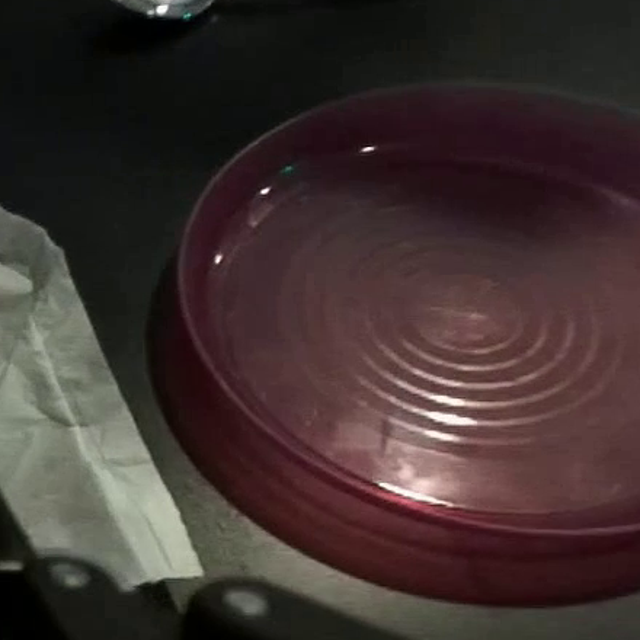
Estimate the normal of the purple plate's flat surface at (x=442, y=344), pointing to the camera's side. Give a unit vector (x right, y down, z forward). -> (0.20, -0.61, -0.77)
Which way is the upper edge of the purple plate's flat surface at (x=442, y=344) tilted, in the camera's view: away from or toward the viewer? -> Away from the viewer
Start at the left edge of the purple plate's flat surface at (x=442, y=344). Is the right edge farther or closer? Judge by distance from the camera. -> Farther
